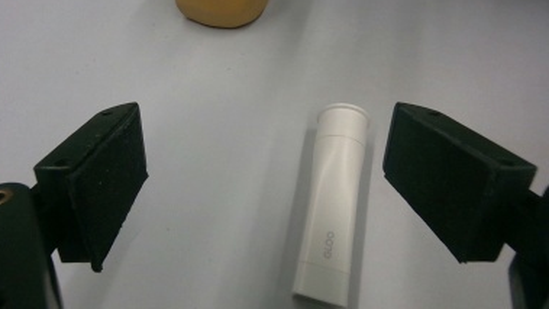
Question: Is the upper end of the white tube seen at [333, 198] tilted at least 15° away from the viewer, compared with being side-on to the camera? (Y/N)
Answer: Y

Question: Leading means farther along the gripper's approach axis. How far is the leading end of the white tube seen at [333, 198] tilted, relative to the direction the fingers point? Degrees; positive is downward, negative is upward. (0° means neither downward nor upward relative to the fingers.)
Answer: -42

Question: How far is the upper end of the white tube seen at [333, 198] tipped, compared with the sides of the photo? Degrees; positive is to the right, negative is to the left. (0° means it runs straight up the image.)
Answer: 8

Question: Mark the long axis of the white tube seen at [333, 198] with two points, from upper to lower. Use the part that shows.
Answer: [346, 104] and [319, 300]

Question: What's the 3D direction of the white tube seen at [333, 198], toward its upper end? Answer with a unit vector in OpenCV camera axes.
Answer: (0.22, -0.86, 0.46)

